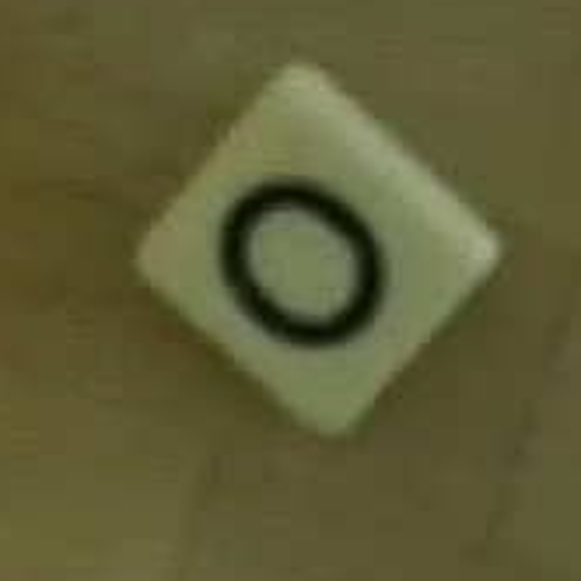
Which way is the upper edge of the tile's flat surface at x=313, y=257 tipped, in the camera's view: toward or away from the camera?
Toward.

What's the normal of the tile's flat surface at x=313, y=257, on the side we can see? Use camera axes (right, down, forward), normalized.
[-0.28, 0.28, -0.92]

